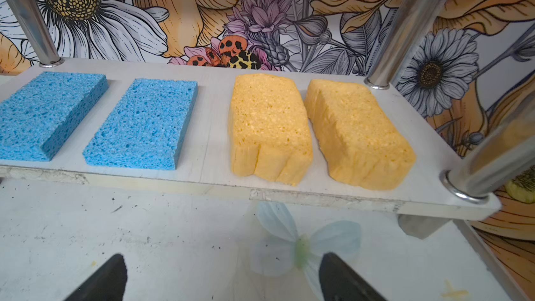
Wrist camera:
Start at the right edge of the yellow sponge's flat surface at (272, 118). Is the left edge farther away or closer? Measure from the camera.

Closer.

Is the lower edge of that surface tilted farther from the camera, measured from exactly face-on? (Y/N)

N

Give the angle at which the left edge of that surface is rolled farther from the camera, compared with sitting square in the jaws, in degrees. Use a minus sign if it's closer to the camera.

-2

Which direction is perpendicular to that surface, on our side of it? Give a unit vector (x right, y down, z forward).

(0.18, -0.71, -0.68)

